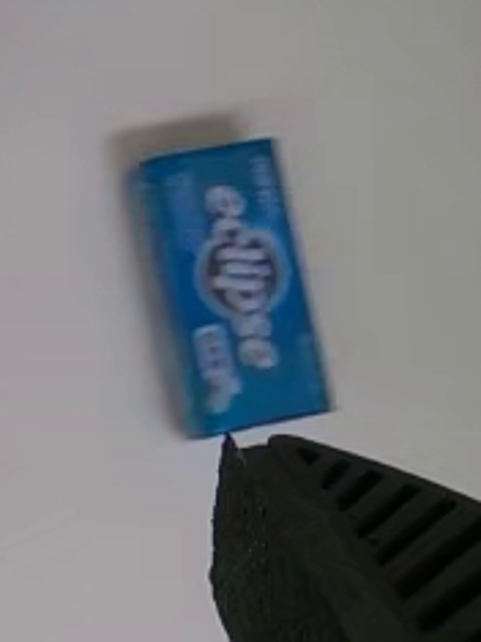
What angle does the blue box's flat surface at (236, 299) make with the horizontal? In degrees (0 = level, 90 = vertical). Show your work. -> Normal (right, down, forward): (0.34, -0.10, -0.94)
Up: (0.37, -0.11, -0.92)
Result: 2°
